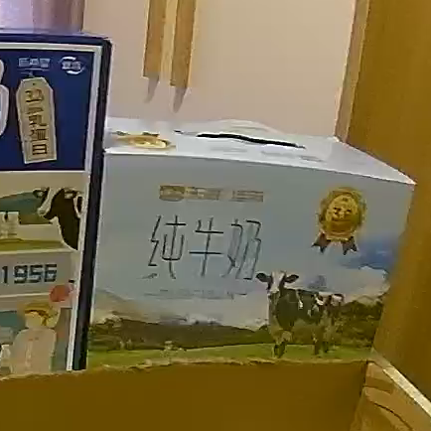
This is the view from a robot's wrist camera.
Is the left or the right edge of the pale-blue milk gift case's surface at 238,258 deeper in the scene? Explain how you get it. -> Normal (right, down, forward): x=0.42, y=0.31, z=-0.85
Result: right
